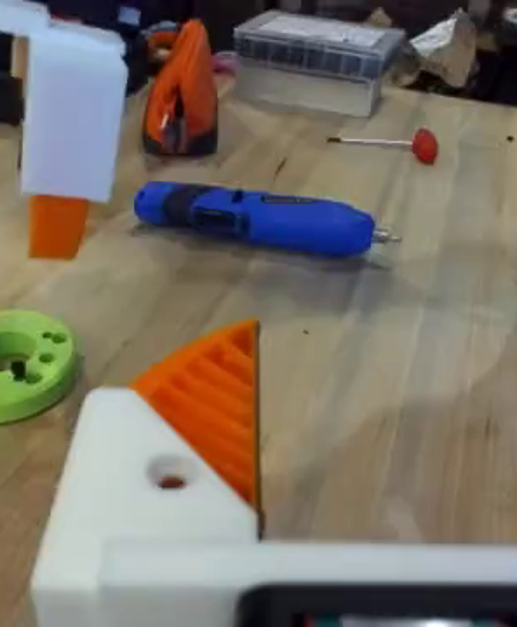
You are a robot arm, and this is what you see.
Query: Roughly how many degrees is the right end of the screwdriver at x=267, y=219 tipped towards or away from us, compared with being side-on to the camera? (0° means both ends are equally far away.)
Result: towards by 12°
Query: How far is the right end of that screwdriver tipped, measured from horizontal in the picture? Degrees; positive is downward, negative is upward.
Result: 8
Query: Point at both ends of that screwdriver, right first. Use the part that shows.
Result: x=399, y=239 and x=134, y=200
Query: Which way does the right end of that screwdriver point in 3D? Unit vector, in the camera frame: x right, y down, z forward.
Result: x=0.97, y=0.17, z=-0.19
